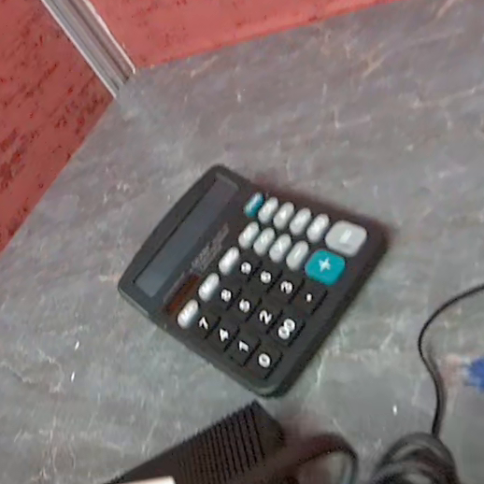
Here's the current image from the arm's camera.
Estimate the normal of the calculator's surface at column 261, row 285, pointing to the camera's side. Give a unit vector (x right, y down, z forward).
(-0.41, -0.61, -0.68)
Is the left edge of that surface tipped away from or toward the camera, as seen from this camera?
Away from the camera.
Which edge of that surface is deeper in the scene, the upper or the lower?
The upper edge.
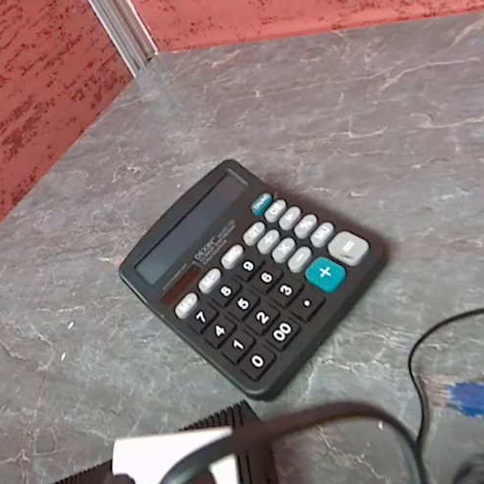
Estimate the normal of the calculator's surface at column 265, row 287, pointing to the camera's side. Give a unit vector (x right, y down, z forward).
(-0.35, -0.64, -0.68)
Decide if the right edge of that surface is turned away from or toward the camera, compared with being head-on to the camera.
Toward the camera.
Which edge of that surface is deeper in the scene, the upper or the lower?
The upper edge.
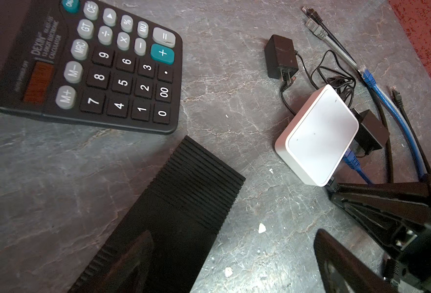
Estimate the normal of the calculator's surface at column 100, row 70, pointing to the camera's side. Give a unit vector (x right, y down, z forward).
(0.36, -0.29, -0.89)
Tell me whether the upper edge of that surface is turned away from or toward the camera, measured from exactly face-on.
Away from the camera.
